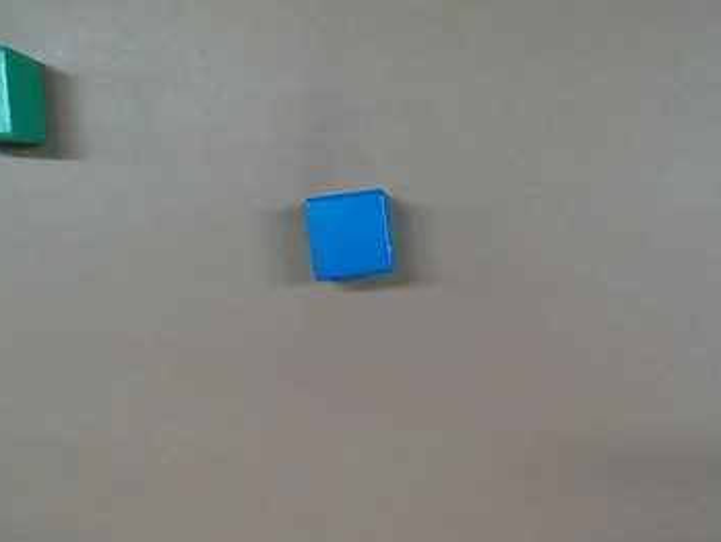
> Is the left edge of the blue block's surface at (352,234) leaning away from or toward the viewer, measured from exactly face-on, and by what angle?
away from the viewer by 5°
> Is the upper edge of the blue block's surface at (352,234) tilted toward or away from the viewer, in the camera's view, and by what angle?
toward the viewer by 1°
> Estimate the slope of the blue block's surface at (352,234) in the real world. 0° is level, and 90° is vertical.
1°
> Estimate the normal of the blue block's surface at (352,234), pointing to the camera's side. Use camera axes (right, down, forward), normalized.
x=-0.07, y=0.05, z=-1.00
